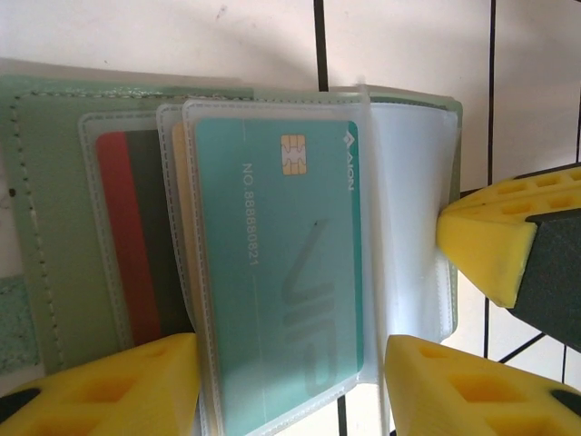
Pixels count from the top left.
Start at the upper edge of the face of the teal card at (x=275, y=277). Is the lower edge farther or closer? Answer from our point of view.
farther
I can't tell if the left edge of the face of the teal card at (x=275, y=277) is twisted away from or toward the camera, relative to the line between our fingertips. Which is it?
toward
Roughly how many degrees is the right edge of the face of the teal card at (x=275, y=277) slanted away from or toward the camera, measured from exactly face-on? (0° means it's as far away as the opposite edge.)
away by 34 degrees
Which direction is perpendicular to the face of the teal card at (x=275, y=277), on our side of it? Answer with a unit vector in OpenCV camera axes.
[0.58, 0.09, -0.81]
